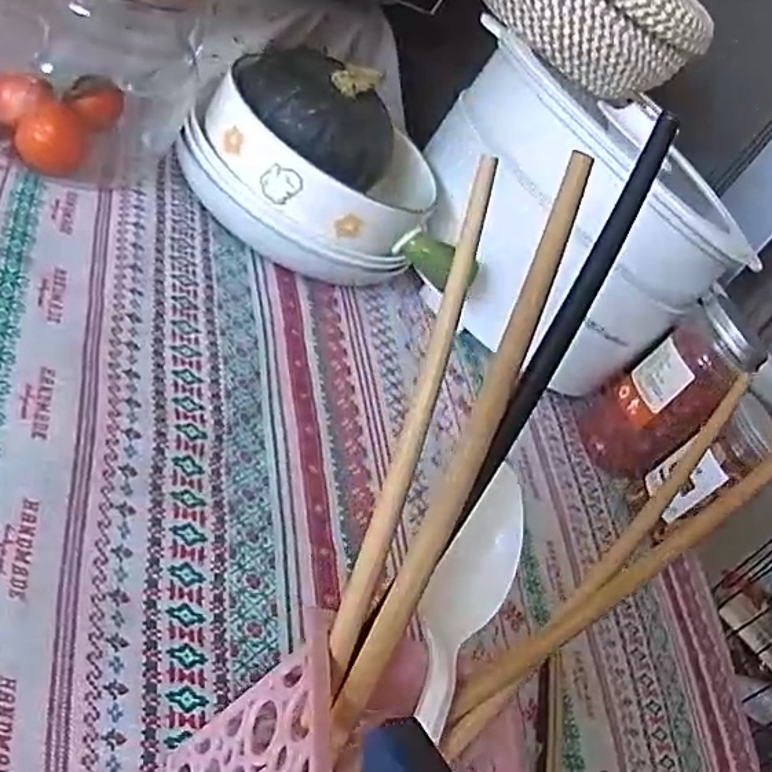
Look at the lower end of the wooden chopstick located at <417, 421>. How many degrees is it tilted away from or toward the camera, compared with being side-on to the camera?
Away by 10°.
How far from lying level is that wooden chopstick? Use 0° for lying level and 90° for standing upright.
57°.
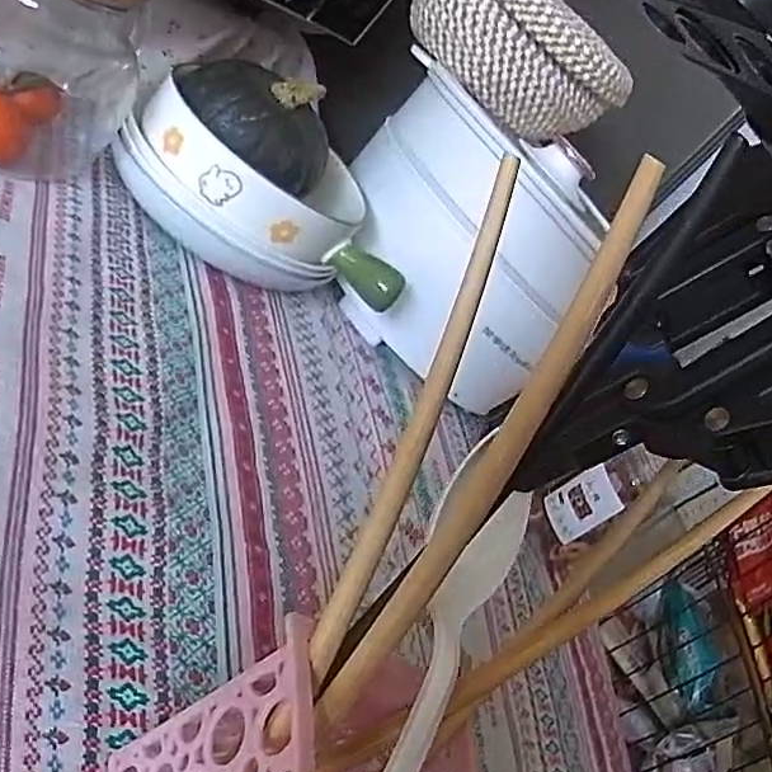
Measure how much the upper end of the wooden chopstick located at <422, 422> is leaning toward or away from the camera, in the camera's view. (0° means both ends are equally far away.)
Toward by 6°.
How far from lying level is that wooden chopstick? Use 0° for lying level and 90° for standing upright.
57°.
